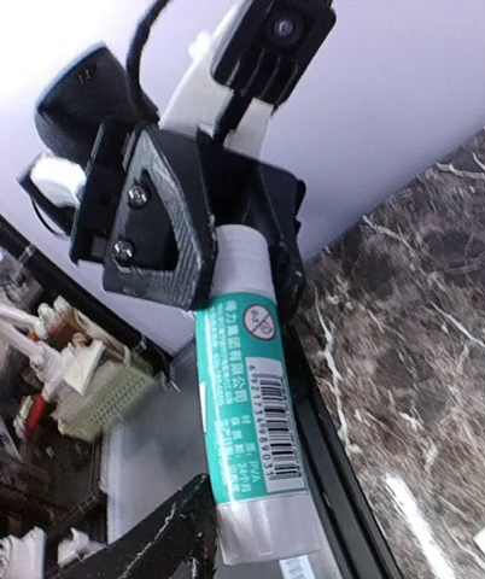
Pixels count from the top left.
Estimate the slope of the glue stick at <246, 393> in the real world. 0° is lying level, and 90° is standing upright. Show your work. Ends: lower <271, 560>; upper <236, 225>
Axis, upper to lower (right, down, forward): (0.05, 0.86, -0.51)
Up: (-0.66, -0.60, -0.45)
Result: 18 degrees
